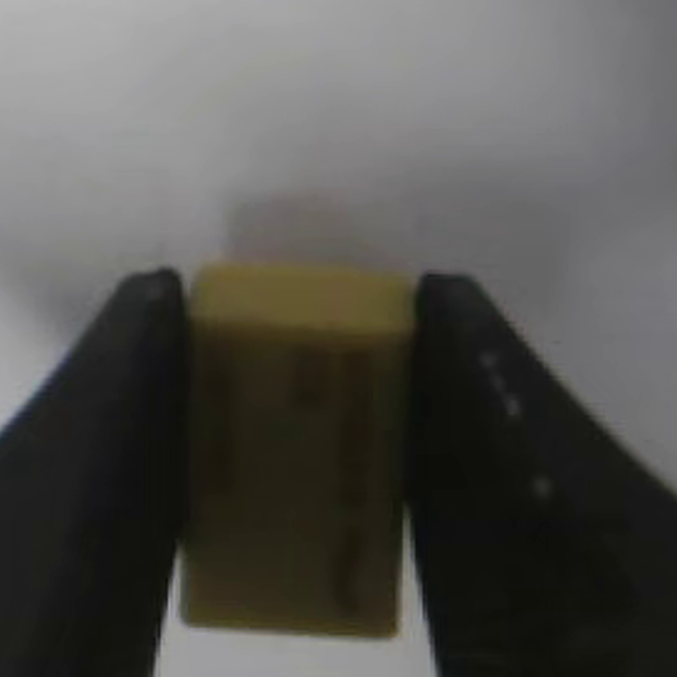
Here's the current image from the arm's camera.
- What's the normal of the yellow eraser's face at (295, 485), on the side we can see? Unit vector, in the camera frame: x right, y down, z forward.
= [0.02, 0.46, -0.89]
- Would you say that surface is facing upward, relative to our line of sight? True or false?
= false
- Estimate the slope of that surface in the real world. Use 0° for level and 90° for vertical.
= 3°
